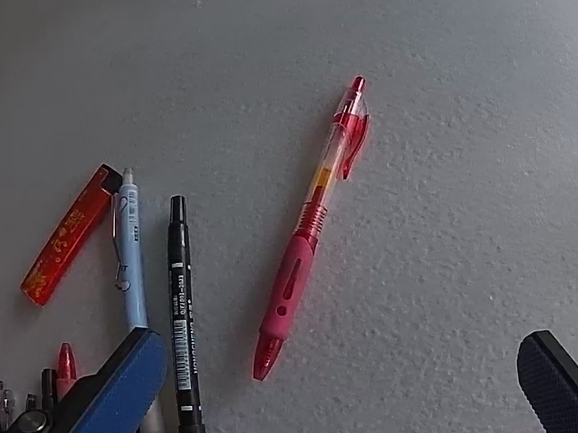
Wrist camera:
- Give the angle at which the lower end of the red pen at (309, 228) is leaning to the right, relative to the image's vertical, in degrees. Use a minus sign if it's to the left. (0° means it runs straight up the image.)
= -20
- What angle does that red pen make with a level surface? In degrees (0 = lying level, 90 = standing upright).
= 1°
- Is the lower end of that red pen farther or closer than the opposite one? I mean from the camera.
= closer
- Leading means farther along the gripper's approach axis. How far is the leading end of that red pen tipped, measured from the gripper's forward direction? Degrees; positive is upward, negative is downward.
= 50
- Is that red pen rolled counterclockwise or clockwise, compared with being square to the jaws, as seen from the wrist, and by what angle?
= clockwise by 22°
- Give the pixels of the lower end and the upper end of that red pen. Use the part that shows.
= (255, 379) and (366, 78)
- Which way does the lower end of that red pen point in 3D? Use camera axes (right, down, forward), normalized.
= x=-0.34, y=0.87, z=-0.36
